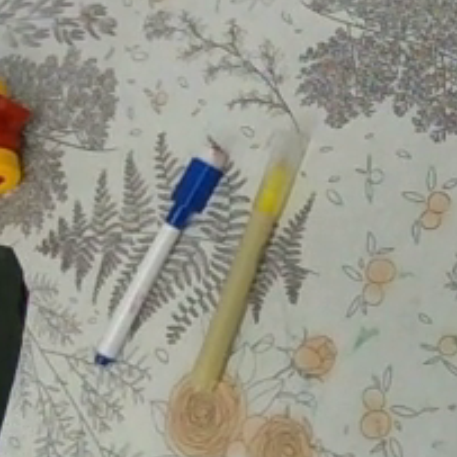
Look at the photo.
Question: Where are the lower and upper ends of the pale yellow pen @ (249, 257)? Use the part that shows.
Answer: (200, 389) and (296, 130)

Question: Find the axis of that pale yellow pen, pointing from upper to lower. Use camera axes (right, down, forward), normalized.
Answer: x=-0.35, y=0.93, z=-0.15

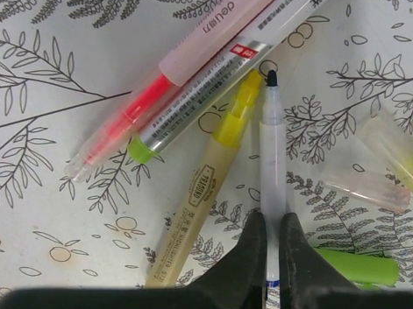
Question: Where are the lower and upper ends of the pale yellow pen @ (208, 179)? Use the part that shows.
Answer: (155, 291) and (259, 73)

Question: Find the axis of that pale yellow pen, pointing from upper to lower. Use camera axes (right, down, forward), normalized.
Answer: x=-0.38, y=0.83, z=0.41

